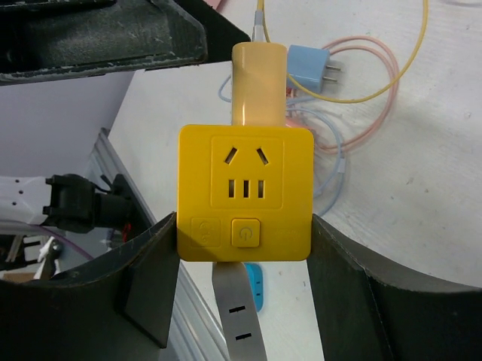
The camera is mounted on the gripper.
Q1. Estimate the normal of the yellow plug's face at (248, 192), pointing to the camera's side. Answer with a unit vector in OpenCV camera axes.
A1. (0.05, -0.02, -1.00)

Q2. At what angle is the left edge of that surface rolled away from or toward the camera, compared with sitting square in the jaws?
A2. toward by 4 degrees

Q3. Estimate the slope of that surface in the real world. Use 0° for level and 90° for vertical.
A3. 48 degrees

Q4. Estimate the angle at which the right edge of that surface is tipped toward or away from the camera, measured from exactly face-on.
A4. away by 4 degrees

